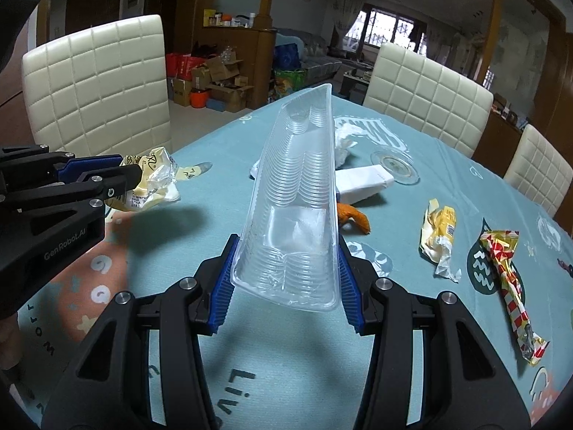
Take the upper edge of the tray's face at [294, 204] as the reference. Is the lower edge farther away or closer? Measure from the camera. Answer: closer
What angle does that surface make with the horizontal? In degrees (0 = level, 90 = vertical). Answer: 15 deg
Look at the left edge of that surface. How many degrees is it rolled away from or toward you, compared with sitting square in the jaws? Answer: 1 deg away from me
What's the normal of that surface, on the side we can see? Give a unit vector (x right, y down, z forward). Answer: [-0.02, -0.53, -0.85]
